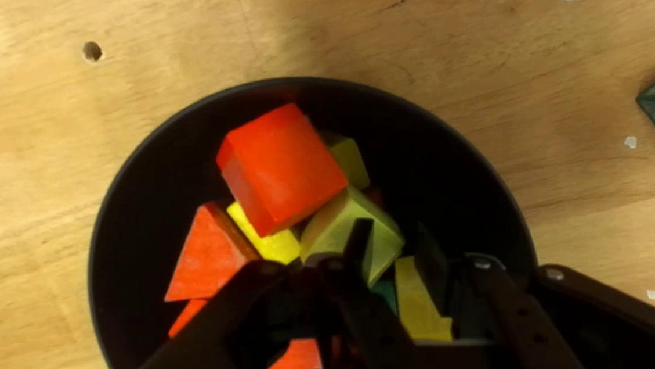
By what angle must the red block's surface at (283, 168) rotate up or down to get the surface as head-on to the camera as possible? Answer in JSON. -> {"turn": "down", "degrees": 18}
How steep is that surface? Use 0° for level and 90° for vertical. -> 31°
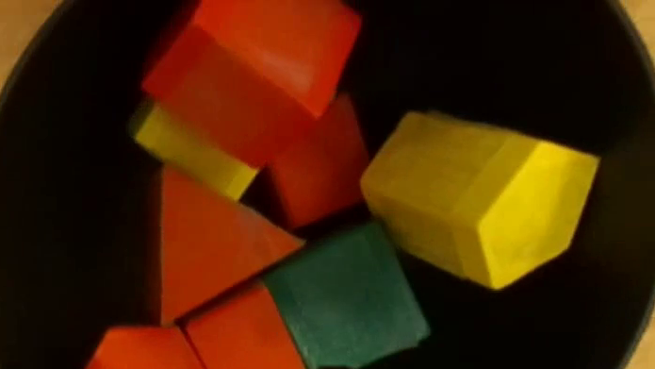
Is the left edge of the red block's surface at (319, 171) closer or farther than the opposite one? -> closer
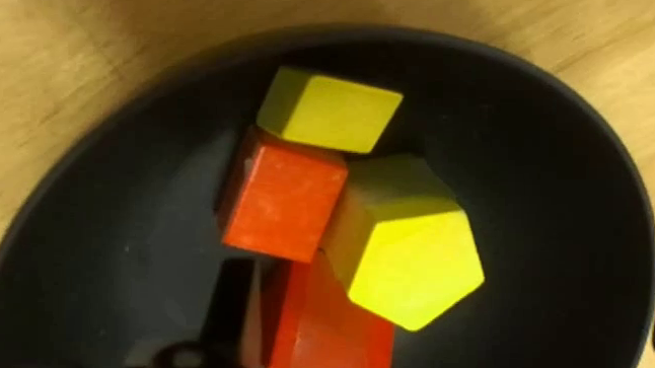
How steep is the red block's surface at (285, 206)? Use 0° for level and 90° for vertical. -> 2°
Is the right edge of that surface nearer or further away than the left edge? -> further away
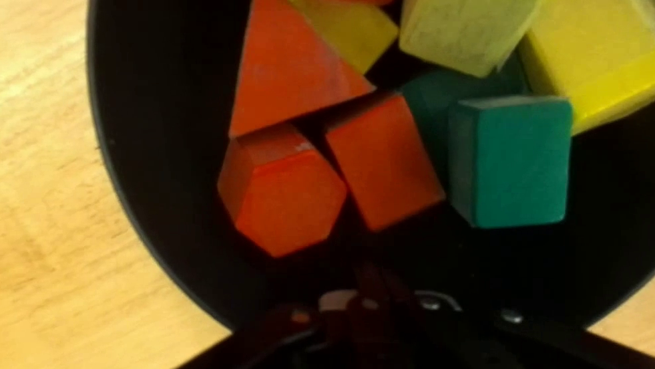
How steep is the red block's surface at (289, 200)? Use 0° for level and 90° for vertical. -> 22°
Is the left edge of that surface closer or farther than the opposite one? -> closer
